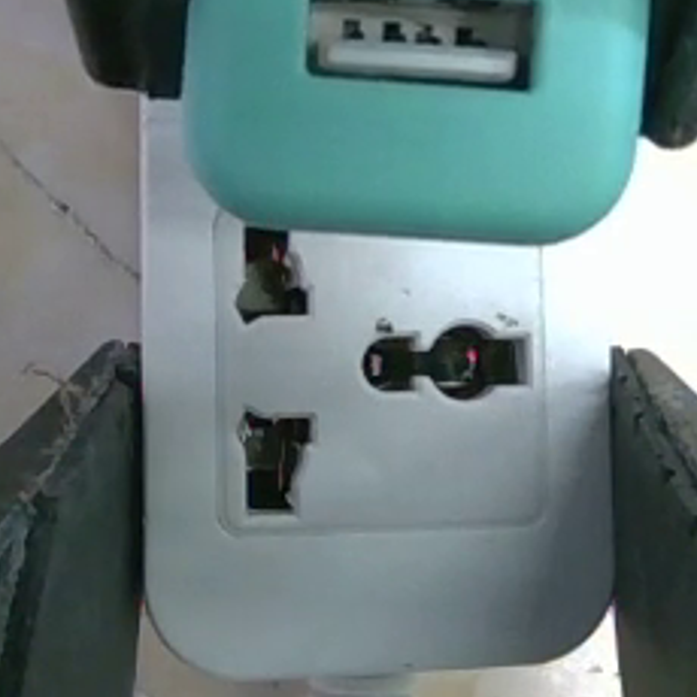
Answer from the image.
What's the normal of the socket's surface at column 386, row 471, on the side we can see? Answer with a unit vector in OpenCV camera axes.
x=0.10, y=0.05, z=-0.99
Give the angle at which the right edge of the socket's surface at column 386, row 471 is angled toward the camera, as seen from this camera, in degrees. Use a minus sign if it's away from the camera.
-7
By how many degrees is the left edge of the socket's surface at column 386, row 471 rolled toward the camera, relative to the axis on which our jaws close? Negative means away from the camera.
7
